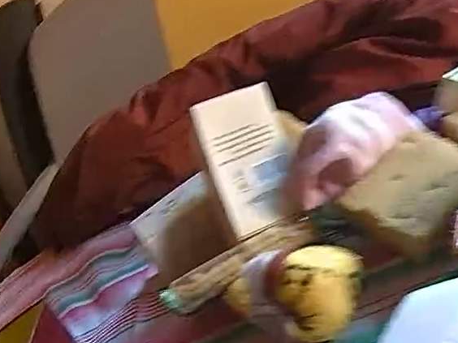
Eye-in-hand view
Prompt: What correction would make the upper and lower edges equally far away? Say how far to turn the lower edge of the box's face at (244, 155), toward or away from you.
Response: Turn it away from me by 21 degrees

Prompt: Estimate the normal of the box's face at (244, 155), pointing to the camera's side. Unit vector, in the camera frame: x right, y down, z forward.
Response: x=0.04, y=-0.33, z=-0.94

